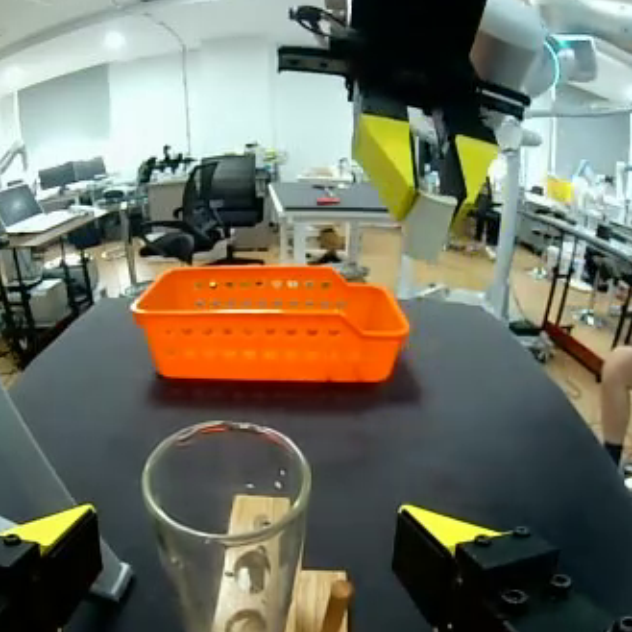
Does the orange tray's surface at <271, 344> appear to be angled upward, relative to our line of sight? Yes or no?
no
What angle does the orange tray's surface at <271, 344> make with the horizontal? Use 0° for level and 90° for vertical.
80 degrees
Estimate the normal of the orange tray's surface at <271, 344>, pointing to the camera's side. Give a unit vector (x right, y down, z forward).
x=0.02, y=0.56, z=-0.83
